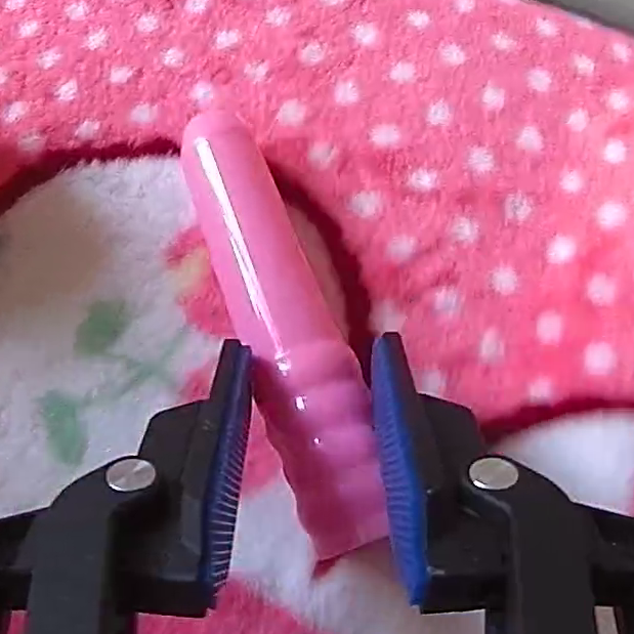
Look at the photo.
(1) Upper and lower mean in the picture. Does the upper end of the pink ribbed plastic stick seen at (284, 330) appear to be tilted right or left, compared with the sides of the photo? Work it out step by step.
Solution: Ends: upper (208, 112); lower (366, 545)
Result: Left
